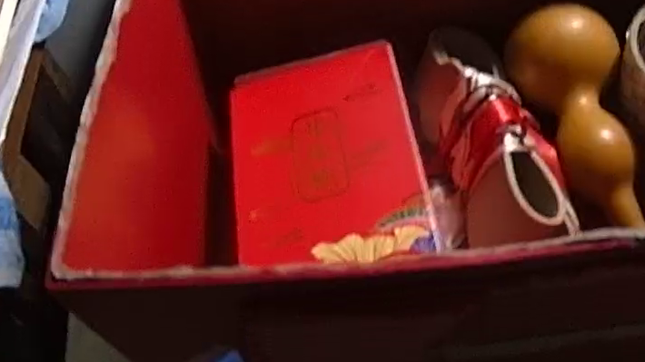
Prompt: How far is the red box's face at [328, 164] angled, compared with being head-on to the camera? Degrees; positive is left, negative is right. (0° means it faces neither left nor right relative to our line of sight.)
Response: 22

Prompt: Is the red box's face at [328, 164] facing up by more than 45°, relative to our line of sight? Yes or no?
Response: no

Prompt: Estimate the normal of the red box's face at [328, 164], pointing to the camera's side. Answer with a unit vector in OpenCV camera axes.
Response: [-0.33, -0.52, -0.79]

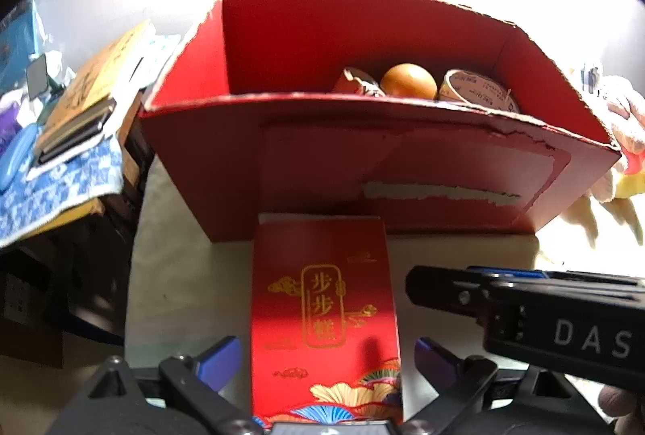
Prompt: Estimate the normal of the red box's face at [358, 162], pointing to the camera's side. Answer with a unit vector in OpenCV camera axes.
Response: [0.05, 0.86, -0.50]

